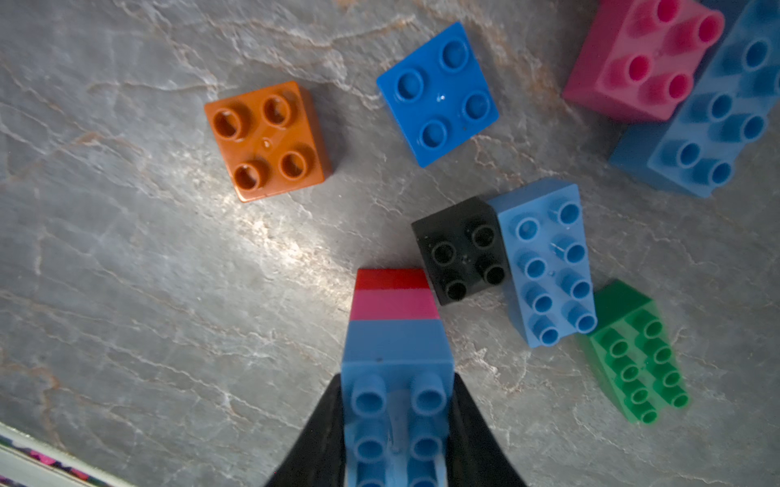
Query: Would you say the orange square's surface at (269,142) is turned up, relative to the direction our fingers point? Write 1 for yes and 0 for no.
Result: 1
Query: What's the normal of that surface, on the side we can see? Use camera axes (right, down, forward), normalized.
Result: (0.08, 0.32, -0.94)
